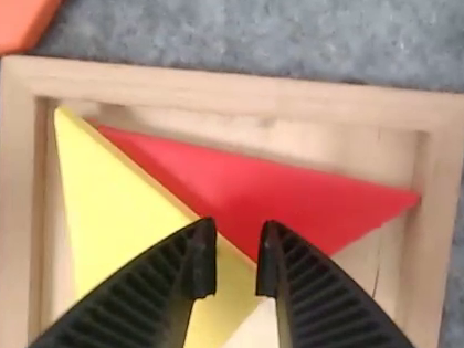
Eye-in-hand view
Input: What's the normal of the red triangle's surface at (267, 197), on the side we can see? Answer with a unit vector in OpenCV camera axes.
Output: (-0.05, 0.19, -0.98)
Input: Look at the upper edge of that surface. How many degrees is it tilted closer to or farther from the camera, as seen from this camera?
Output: Closer to the camera by 14°
